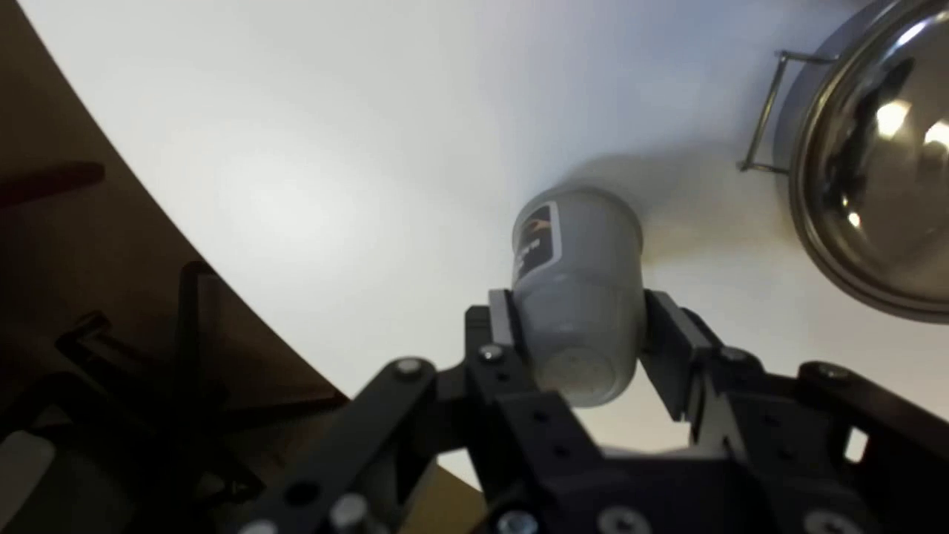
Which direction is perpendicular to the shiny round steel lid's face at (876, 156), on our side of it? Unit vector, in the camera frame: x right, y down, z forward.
[-0.14, 0.51, -0.85]
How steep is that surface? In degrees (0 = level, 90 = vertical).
6 degrees
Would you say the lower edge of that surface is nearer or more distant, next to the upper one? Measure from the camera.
more distant
